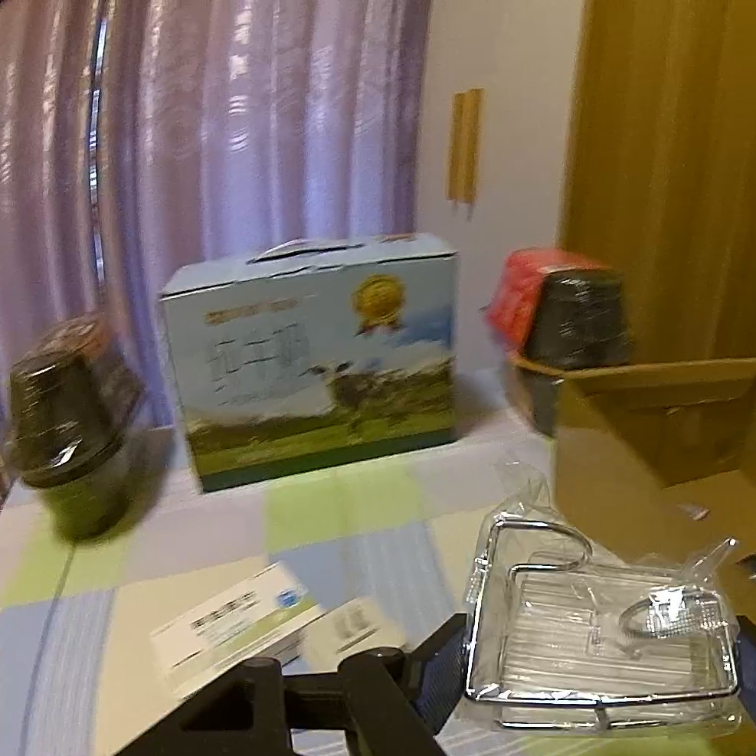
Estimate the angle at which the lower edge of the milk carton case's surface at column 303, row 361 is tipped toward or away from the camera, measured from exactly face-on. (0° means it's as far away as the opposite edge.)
Away by 21°
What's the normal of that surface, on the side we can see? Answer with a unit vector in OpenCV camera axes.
(0.17, 0.38, -0.91)
